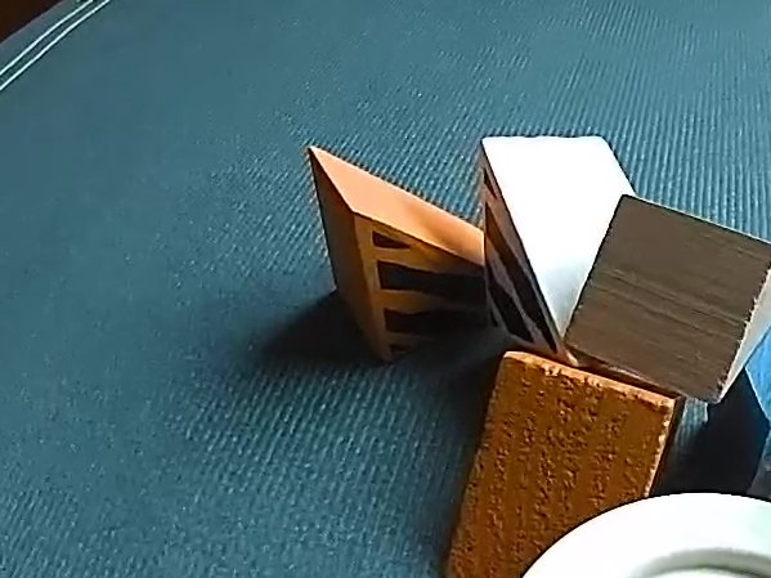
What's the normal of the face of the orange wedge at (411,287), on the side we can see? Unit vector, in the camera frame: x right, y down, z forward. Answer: x=0.41, y=0.55, z=-0.73
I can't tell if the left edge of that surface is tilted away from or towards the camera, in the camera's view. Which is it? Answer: towards the camera
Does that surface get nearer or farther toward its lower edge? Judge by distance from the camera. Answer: farther
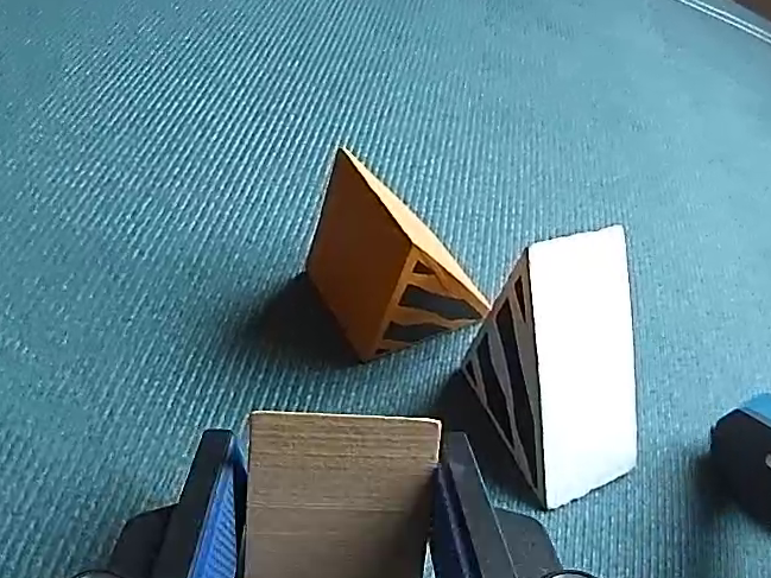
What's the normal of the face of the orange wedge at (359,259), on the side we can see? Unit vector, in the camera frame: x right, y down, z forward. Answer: x=-0.82, y=0.25, z=-0.52
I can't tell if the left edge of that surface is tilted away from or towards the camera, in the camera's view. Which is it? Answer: away from the camera
